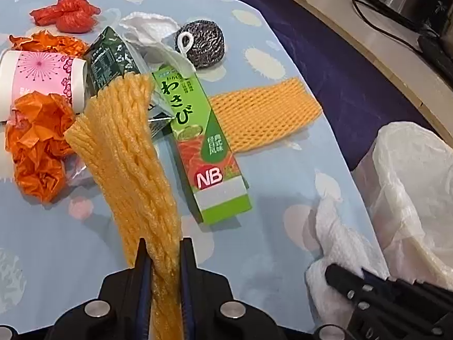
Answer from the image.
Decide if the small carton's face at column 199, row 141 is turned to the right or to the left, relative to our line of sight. left
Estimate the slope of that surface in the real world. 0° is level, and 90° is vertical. 26°
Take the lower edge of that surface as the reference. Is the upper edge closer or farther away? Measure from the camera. farther away
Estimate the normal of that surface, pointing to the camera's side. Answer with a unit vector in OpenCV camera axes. x=-0.12, y=-0.48, z=-0.87
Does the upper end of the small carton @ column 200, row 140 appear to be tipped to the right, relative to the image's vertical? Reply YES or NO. NO
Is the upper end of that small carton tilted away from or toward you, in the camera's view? away
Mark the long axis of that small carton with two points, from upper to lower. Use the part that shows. column 171, row 62 and column 227, row 218
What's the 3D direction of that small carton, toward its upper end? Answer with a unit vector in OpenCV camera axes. x=-0.31, y=-0.82, z=0.49
